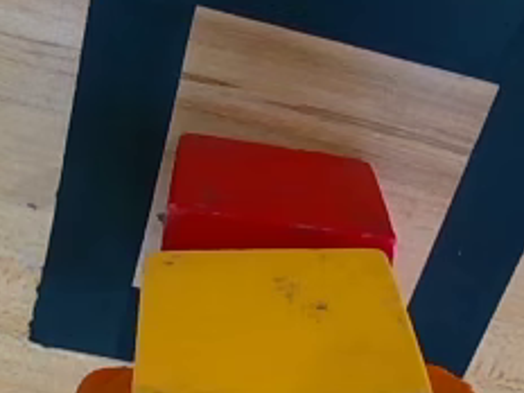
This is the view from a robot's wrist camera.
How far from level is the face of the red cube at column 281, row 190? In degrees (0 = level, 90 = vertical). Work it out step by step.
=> Normal (right, down, forward): (0.16, -0.91, -0.38)
Up: (0.02, 0.37, -0.93)
Result: 89°
